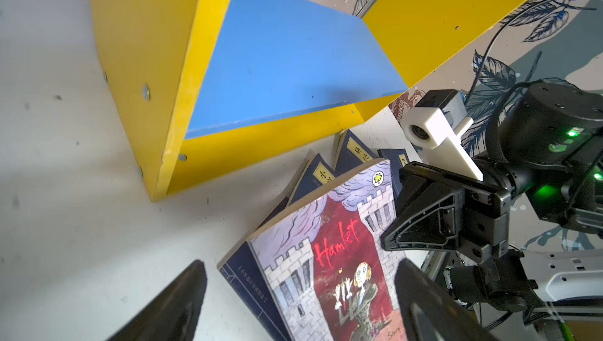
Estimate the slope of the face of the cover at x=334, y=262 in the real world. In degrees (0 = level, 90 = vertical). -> 35 degrees
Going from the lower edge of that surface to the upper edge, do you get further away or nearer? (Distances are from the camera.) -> Nearer
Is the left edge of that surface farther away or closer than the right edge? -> Closer
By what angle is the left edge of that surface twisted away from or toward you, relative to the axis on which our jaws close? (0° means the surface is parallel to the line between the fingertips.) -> Toward by 26 degrees
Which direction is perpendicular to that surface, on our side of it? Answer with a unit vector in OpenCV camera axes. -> (0.45, 0.18, -0.87)
